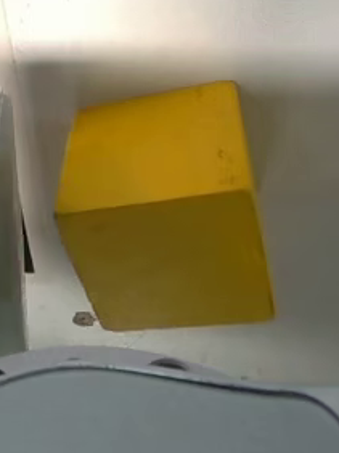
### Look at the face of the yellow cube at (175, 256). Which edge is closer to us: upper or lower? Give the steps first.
Normal (right, down, forward): x=-0.01, y=0.69, z=-0.73
Result: Upper

